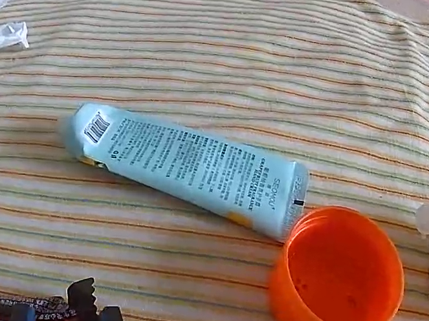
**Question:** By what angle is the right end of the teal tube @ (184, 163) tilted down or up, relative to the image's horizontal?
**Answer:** Down by 21 degrees.

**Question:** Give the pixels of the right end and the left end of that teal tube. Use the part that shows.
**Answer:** (302, 211) and (63, 120)

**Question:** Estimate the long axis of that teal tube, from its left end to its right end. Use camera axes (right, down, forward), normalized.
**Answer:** [0.94, 0.35, -0.03]

